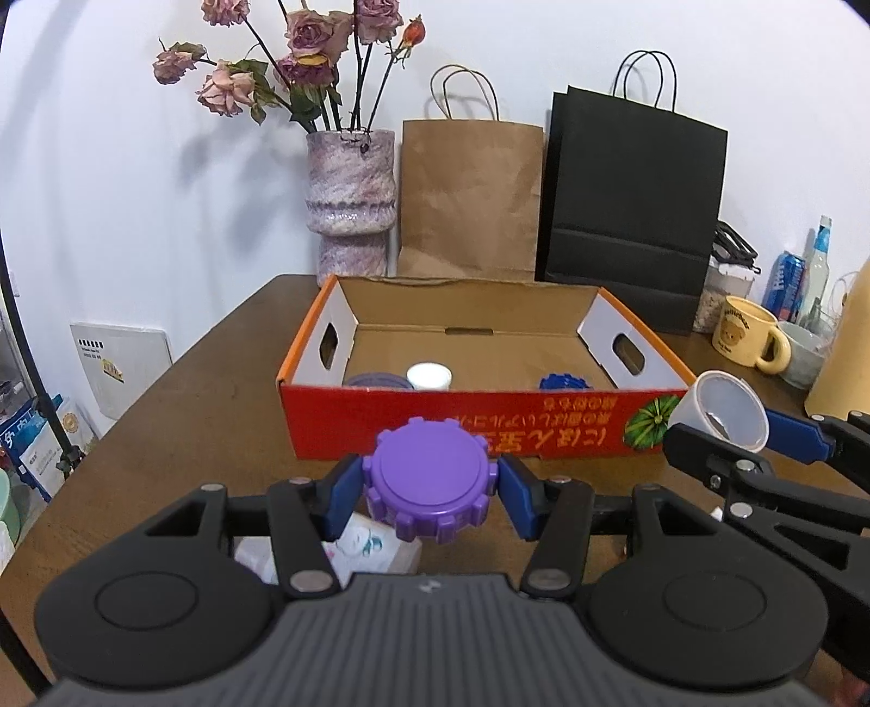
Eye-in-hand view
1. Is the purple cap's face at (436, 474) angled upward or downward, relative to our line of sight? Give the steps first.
Normal (right, down, forward): [-0.05, -0.80, -0.60]
Result: up
